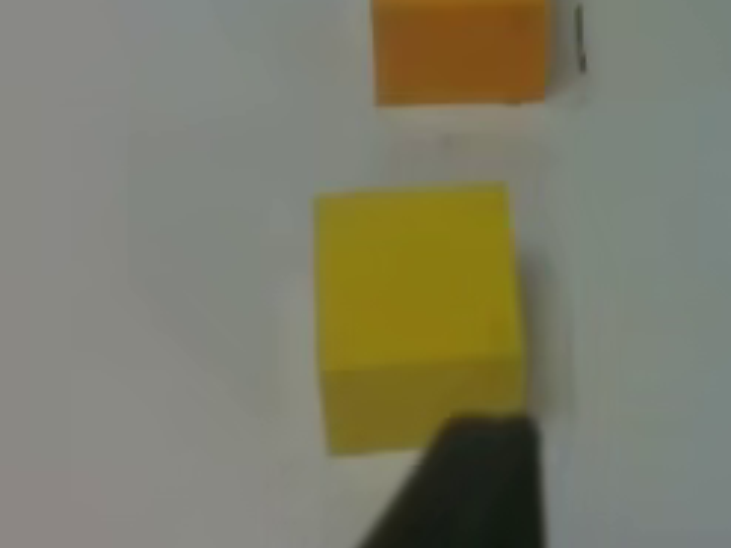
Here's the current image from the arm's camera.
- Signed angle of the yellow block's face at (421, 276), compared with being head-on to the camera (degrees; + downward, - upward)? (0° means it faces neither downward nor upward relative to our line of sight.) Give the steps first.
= Normal (right, down, forward): (-0.02, -0.45, -0.89)
Result: -27
